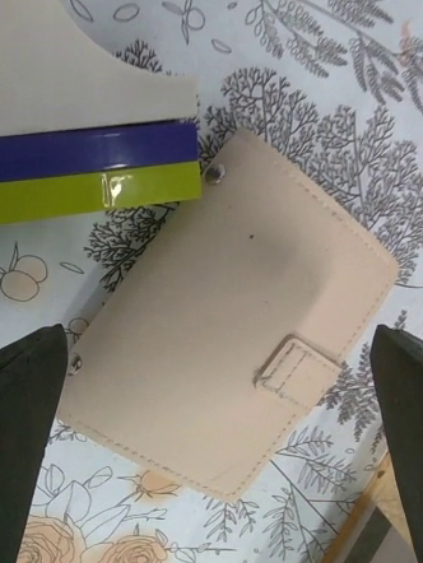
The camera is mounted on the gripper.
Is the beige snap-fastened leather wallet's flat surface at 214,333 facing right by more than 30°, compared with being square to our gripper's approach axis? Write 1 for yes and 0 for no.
0
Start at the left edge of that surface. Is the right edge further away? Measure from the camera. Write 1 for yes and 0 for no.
1
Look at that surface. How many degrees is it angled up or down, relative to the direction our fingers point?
34° up
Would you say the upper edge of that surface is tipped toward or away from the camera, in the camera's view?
toward the camera
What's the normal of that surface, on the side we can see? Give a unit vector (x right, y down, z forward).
x=0.27, y=0.28, z=-0.92
